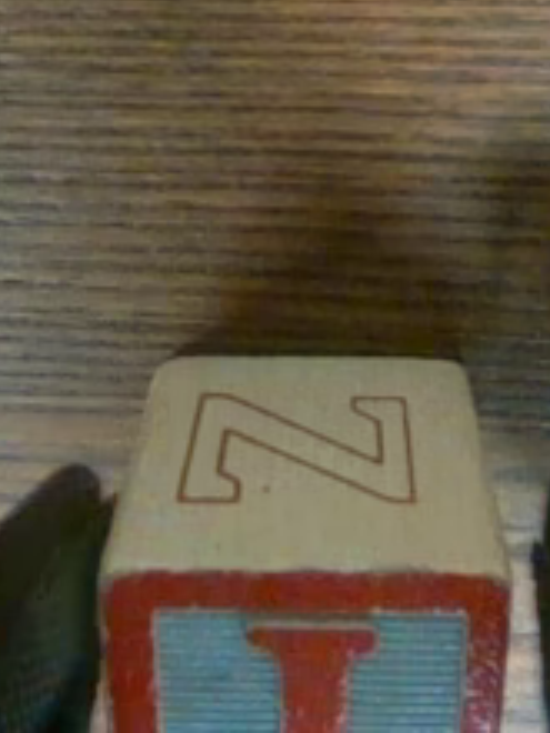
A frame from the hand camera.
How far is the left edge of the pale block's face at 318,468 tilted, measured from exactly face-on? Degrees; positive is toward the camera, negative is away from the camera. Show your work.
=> Normal (right, down, forward): (-0.01, -0.87, -0.50)
Result: 0
